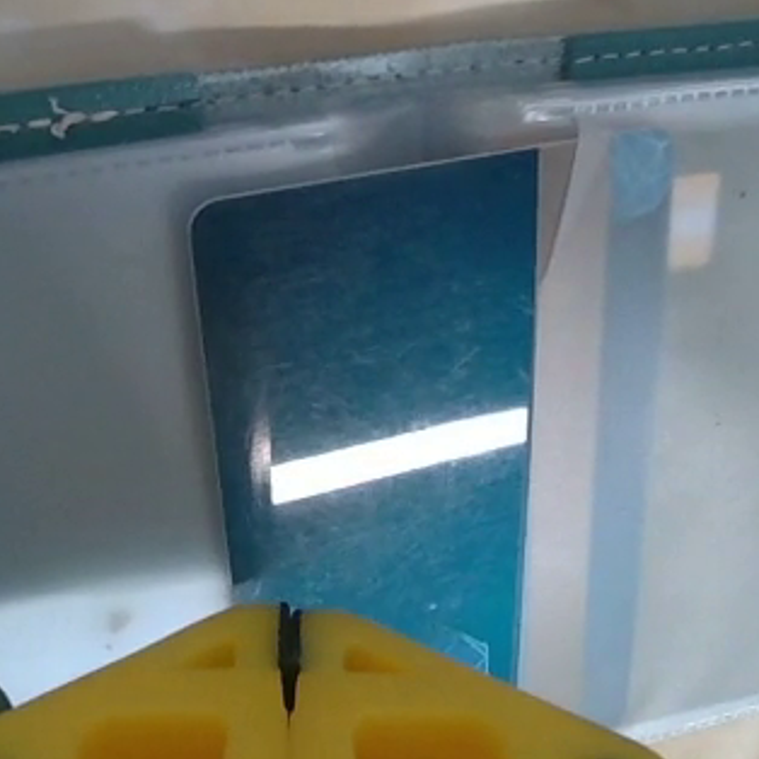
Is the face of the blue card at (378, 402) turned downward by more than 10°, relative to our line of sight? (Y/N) Y
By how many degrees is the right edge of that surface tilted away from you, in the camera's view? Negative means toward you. 23
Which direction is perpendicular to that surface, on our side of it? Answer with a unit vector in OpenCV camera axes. x=0.36, y=0.39, z=-0.85
